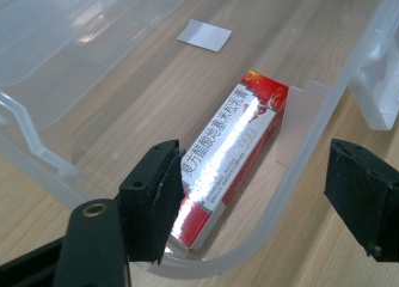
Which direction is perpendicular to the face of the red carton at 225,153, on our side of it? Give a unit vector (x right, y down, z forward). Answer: (-0.13, -0.43, -0.89)
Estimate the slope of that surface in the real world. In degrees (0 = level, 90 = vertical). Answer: 2 deg
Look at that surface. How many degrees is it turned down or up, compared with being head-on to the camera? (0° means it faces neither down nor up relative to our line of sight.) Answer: up by 23 deg
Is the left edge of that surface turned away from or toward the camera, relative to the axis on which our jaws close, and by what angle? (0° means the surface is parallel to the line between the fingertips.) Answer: away from the camera by 2 deg
